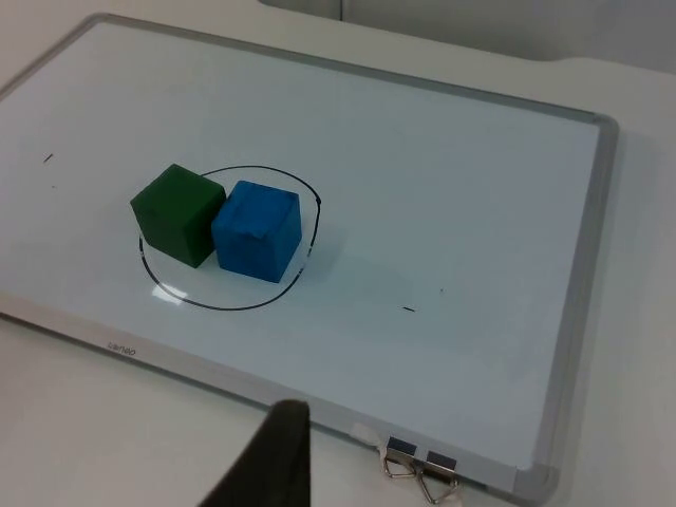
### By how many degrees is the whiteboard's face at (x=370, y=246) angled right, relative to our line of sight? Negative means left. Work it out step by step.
Normal (right, down, forward): (-0.01, -0.67, -0.74)
Result: 2

